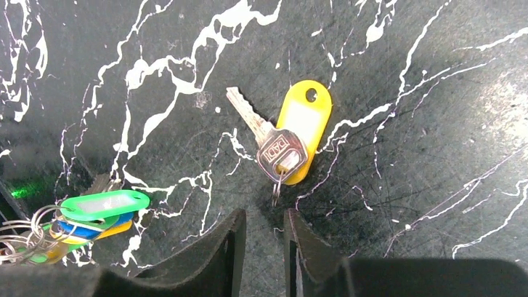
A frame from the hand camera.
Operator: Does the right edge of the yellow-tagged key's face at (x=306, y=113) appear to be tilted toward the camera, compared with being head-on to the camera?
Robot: Yes
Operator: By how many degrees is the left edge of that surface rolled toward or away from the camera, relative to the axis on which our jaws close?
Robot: Away from the camera by 25 degrees
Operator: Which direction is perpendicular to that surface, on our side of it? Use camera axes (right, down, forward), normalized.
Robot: (-0.45, 0.10, -0.89)
